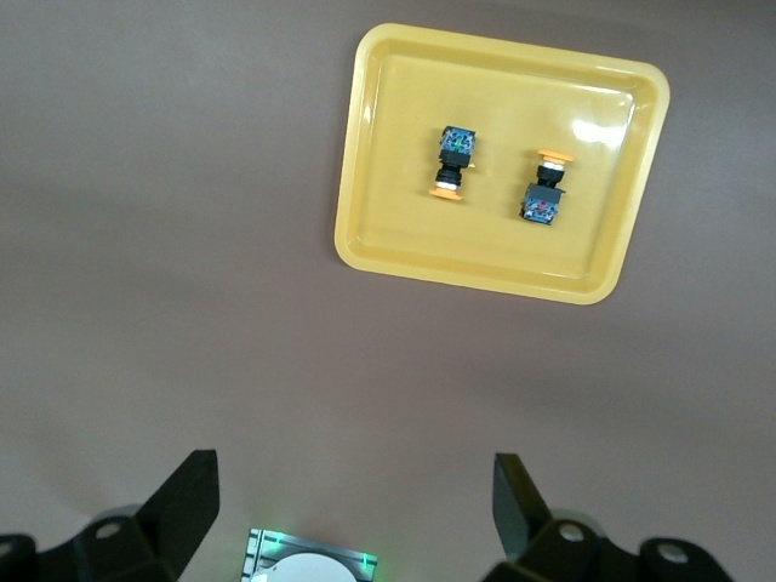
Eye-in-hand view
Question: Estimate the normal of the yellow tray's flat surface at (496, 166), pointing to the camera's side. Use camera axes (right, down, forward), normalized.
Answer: (-0.06, 0.27, -0.96)

